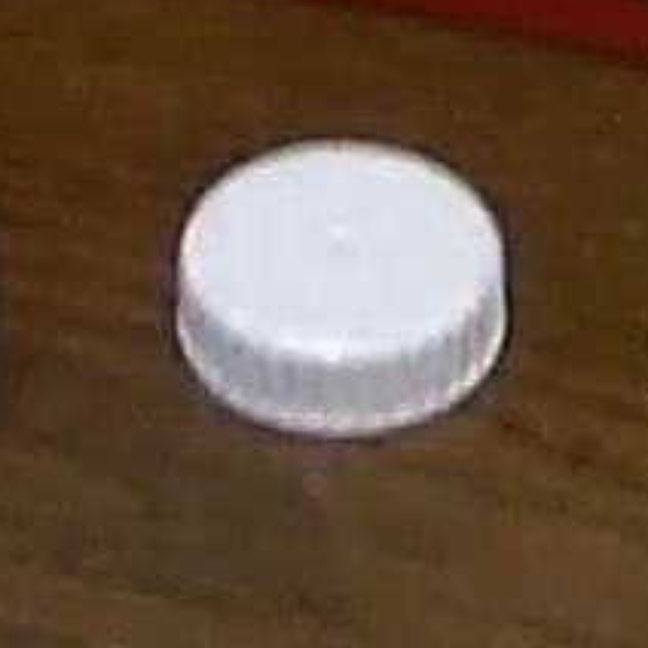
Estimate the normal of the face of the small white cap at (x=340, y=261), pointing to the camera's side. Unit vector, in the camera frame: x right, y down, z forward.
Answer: [-0.01, -0.68, -0.73]
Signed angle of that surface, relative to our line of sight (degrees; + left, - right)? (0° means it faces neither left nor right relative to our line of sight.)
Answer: 0
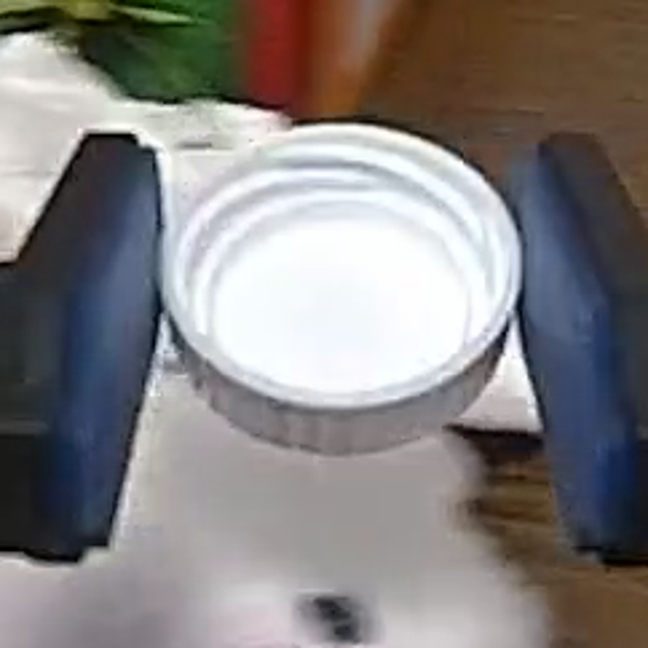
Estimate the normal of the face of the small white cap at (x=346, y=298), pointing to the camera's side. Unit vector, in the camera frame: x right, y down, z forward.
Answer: [0.02, -0.47, -0.88]
